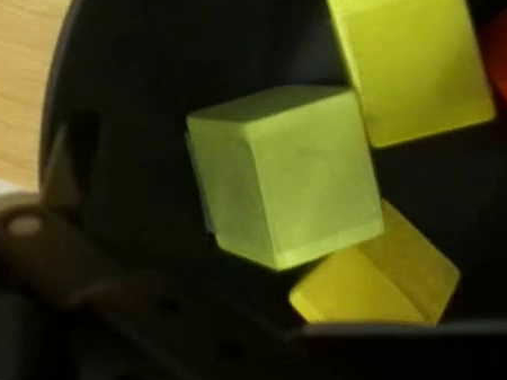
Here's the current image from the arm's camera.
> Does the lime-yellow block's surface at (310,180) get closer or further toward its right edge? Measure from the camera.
further
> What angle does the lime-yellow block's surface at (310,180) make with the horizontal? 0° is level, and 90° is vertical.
31 degrees
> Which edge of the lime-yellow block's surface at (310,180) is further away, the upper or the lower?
lower
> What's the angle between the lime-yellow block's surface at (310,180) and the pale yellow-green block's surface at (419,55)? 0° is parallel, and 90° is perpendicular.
29 degrees
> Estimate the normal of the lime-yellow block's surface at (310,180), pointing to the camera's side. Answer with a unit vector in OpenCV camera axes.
x=0.38, y=0.15, z=-0.91
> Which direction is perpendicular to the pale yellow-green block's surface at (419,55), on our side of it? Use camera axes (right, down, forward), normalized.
x=-0.11, y=0.28, z=-0.95
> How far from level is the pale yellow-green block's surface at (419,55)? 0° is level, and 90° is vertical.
2 degrees
